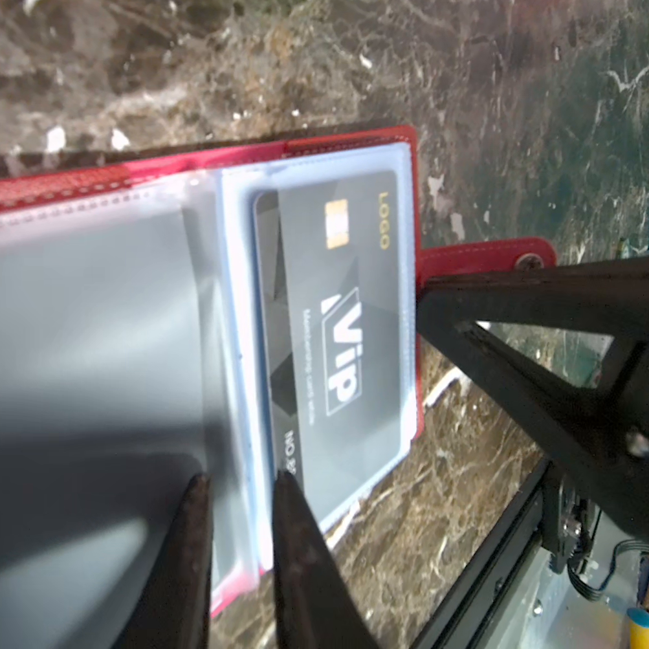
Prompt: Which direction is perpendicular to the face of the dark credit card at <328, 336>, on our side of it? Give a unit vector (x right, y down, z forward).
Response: (0.76, 0.20, -0.62)

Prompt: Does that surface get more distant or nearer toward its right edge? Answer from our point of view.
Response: More distant

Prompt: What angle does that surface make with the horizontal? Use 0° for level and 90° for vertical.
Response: 1 degree

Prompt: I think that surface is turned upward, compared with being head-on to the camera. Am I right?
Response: No

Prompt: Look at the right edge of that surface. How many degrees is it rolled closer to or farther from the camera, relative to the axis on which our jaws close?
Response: Farther from the camera by 38 degrees

